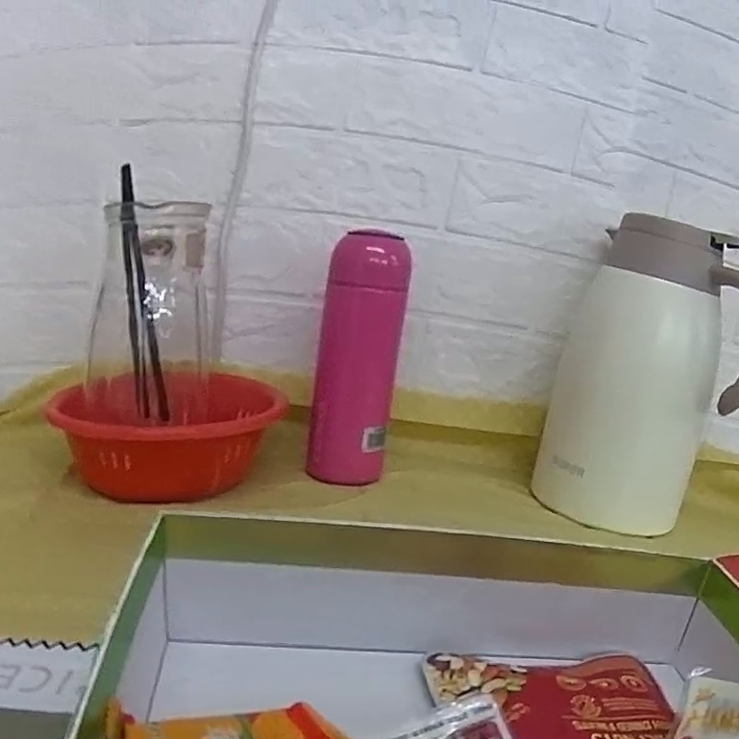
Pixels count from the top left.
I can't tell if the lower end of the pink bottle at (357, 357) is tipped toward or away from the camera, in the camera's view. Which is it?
away
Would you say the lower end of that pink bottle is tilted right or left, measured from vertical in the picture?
left
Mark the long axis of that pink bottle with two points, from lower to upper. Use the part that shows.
(340, 485) and (378, 230)
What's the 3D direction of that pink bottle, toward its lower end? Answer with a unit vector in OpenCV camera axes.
x=-0.13, y=0.98, z=0.16
